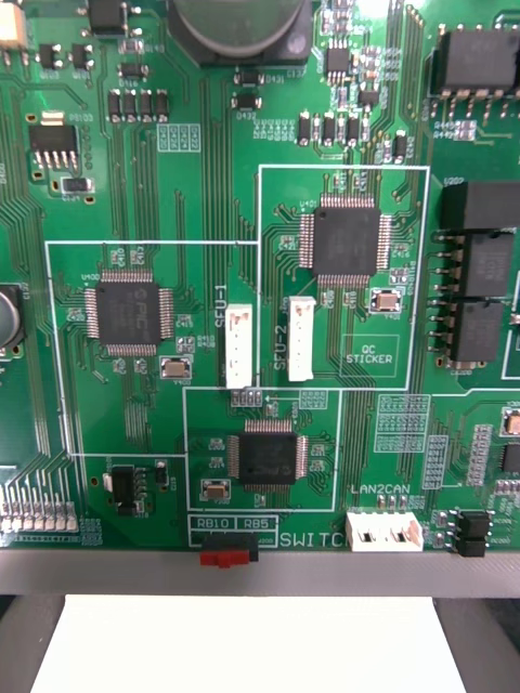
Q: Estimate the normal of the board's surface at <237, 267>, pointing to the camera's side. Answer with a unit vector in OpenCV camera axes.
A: x=0.01, y=0.27, z=-0.96
